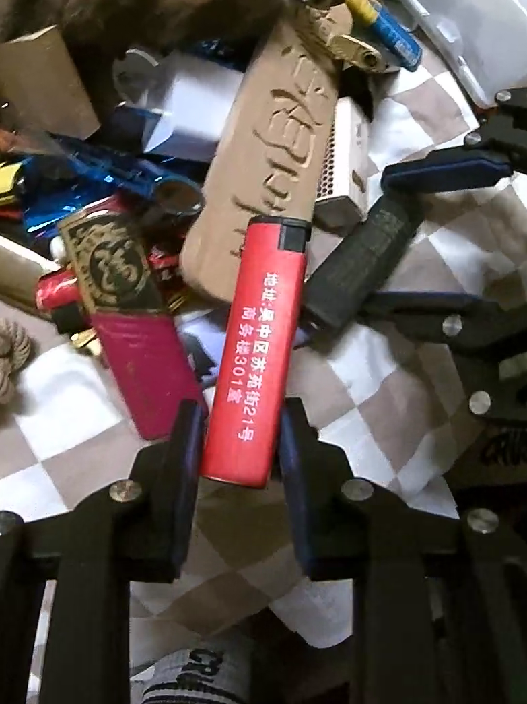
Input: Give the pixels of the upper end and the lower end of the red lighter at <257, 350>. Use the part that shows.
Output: <277, 215> and <235, 485>
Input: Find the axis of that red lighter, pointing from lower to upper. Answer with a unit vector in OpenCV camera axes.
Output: x=0.15, y=-0.99, z=0.02
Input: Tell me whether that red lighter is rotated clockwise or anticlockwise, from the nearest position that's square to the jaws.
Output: clockwise
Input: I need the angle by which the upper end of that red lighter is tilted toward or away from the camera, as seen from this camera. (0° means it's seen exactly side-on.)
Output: away by 1°
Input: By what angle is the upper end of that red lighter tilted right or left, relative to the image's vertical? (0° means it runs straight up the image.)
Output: right by 9°
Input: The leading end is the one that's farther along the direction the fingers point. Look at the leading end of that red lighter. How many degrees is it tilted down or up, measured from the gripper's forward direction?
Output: up by 68°
